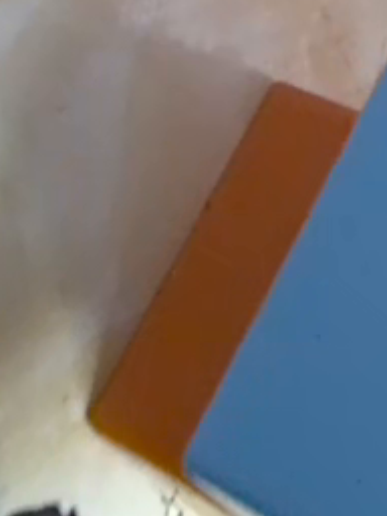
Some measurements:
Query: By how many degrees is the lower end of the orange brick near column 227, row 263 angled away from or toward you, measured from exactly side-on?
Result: 10 deg toward
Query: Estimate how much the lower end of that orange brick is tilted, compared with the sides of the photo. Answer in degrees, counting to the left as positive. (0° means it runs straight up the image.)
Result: 27
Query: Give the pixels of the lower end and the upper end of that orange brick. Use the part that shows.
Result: column 129, row 452 and column 318, row 88
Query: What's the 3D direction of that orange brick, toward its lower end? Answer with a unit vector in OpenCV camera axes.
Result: (-0.49, 0.85, -0.16)
